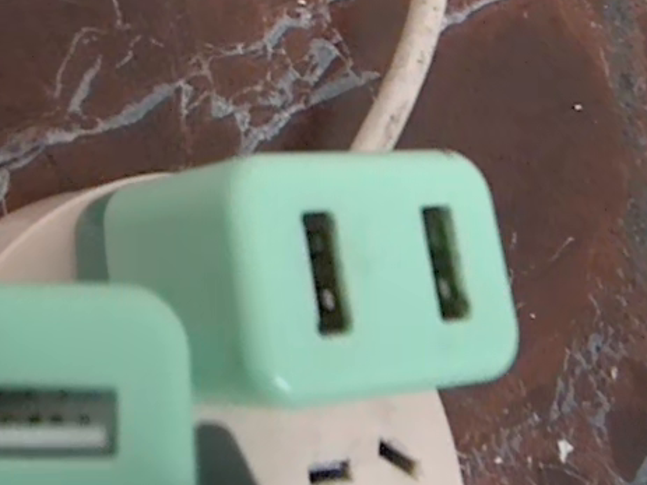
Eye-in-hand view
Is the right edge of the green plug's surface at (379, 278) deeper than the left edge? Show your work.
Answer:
Normal (right, down, forward): x=0.61, y=-0.12, z=-0.79
Result: Yes
